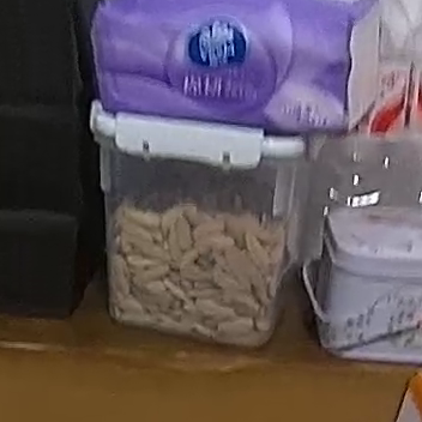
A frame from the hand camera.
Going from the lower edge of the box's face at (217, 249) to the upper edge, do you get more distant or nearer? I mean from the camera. Nearer
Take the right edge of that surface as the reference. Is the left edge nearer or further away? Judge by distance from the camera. Further away
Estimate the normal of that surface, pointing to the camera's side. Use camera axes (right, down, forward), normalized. [-0.22, 0.33, -0.92]
